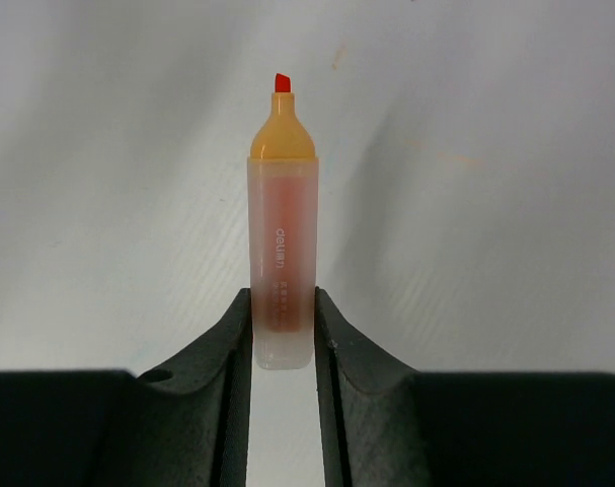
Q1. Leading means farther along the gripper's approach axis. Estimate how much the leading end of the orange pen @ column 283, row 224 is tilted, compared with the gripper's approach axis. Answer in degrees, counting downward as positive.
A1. -57

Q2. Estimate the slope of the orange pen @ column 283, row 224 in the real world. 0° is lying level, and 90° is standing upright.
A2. 11°.

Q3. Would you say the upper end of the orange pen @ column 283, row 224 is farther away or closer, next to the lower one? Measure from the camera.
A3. Closer.

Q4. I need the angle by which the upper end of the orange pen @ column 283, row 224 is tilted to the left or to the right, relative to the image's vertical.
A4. 2° to the left.

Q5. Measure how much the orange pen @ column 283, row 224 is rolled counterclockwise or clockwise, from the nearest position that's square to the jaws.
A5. 1° counterclockwise.

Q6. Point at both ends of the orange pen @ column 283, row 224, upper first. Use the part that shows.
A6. column 280, row 74 and column 287, row 368

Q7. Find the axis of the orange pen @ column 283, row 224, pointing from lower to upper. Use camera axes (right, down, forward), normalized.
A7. [-0.01, -0.96, -0.27]

